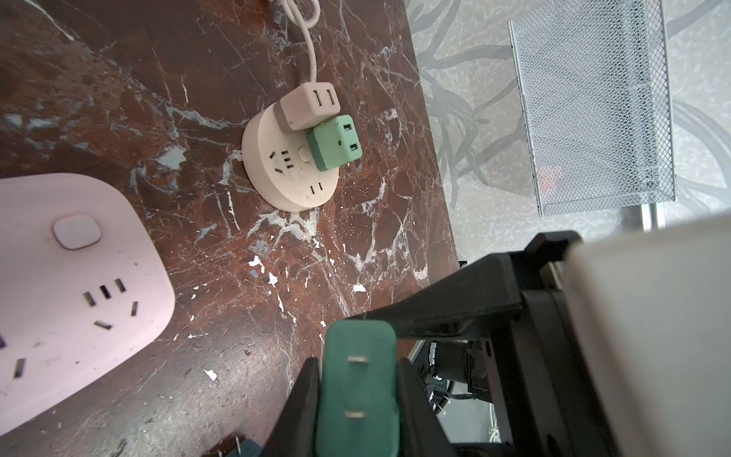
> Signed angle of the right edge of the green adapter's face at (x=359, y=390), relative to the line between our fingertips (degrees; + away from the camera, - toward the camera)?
1
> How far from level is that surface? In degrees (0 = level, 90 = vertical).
55°
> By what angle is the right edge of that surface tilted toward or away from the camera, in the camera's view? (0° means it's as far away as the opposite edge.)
1° away from the camera
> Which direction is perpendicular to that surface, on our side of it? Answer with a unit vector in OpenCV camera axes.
(0.03, -0.61, -0.79)
